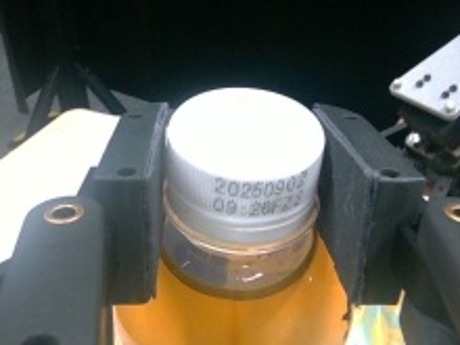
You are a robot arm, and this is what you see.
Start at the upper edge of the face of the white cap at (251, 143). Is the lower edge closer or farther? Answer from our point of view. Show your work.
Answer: Normal (right, down, forward): (0.04, -0.78, -0.63)
Result: closer
